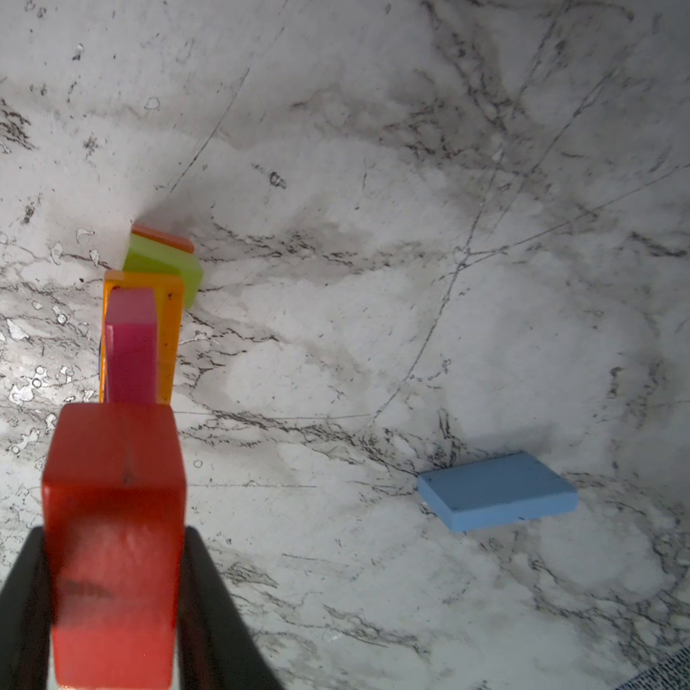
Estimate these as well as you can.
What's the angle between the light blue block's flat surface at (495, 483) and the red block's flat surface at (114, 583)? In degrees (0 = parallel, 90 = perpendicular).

84 degrees

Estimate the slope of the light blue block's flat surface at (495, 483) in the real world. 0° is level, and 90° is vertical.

90 degrees

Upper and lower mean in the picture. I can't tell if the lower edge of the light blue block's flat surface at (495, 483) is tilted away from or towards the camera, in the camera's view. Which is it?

towards the camera

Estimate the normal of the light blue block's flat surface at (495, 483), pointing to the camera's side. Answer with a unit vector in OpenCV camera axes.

(-0.05, -0.87, -0.49)

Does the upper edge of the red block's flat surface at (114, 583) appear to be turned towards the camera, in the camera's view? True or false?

true

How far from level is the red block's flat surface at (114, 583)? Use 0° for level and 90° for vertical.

6 degrees

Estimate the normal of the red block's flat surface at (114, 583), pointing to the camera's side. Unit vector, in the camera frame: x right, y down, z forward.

(0.45, 0.32, -0.83)

